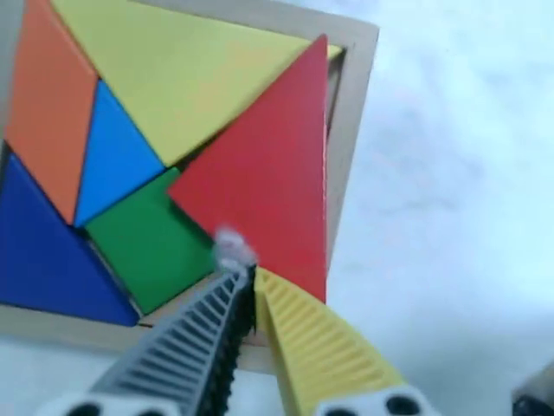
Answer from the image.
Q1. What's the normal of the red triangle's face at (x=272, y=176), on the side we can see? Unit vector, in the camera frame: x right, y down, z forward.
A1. (0.00, 0.01, -1.00)

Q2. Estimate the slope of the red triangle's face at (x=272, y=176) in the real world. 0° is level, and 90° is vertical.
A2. 6 degrees

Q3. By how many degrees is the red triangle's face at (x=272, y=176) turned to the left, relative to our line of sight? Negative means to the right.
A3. 0

